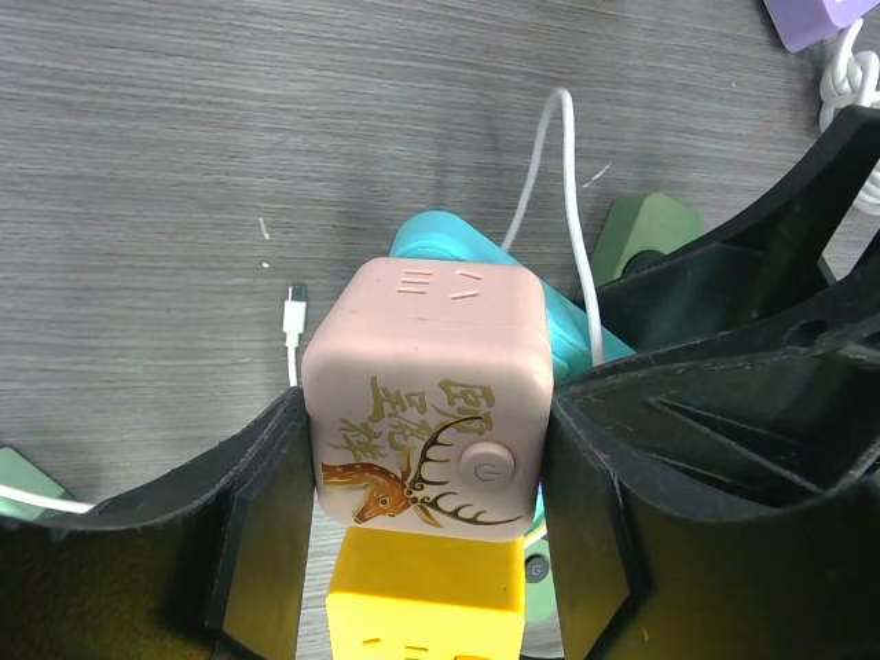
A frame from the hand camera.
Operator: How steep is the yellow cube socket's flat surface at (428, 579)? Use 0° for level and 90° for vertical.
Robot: 57 degrees.
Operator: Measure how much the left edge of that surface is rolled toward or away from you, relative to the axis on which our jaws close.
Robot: 0 degrees.
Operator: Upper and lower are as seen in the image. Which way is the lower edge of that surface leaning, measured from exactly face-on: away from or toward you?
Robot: Toward me.
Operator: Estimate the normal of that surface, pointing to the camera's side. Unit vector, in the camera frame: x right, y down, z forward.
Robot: x=0.01, y=-0.75, z=-0.67
